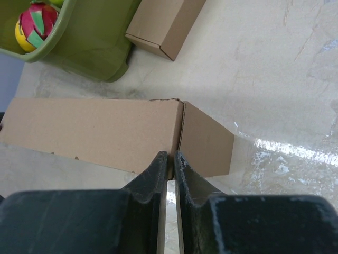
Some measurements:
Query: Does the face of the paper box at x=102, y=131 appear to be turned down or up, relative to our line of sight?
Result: up
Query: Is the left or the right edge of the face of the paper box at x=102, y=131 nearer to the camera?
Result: right
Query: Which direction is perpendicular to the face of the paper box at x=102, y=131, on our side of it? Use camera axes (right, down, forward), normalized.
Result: (-0.47, -0.25, -0.85)
